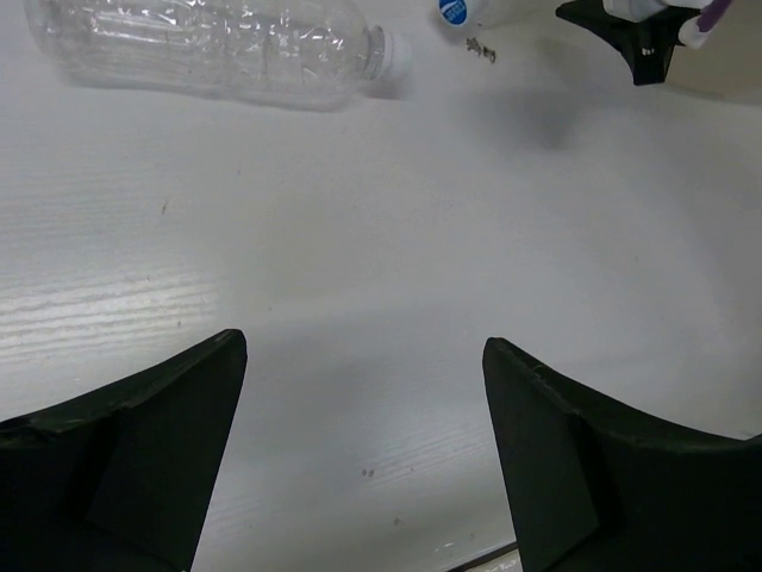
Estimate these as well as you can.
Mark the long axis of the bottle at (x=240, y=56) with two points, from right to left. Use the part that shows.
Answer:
(x=409, y=67) and (x=34, y=42)
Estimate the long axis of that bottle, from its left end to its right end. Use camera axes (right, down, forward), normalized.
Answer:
(0.96, -0.06, 0.27)
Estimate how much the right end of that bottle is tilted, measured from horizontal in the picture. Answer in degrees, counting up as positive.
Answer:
-4
